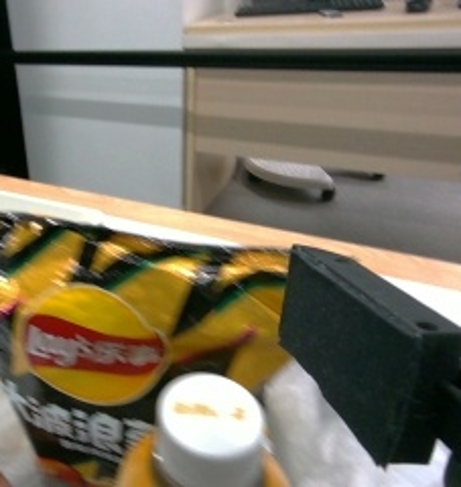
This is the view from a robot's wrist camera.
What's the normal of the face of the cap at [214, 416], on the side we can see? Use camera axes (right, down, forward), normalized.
x=0.06, y=-0.81, z=-0.59

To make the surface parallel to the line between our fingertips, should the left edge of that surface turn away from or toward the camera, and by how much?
turn it 7 deg toward the camera

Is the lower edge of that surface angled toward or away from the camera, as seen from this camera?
toward

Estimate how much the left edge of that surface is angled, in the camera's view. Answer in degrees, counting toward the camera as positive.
5

